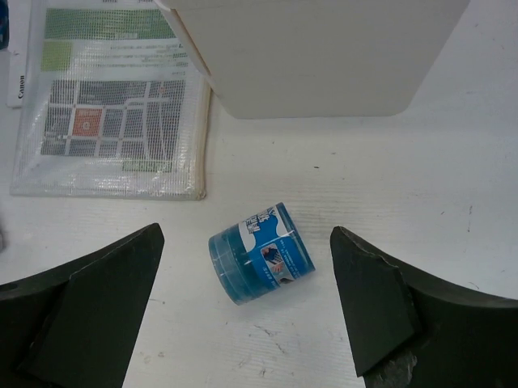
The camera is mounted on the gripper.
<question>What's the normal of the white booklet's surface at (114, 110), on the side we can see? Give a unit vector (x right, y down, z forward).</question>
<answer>(-0.19, -0.15, -0.97)</answer>
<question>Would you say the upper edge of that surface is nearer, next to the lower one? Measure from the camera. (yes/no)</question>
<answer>No.</answer>
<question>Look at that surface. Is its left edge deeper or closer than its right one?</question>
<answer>Deeper.</answer>
